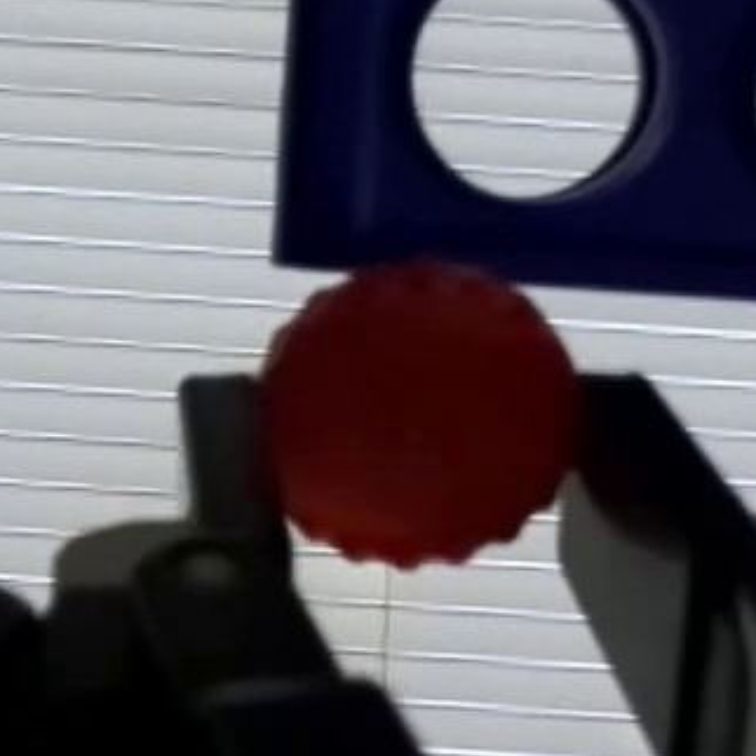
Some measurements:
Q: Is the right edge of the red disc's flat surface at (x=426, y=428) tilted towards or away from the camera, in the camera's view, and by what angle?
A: away by 9 deg
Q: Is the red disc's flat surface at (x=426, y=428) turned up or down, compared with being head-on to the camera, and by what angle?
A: down by 11 deg
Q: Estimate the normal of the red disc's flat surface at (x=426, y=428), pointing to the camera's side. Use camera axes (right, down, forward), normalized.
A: [0.12, 0.16, -0.98]
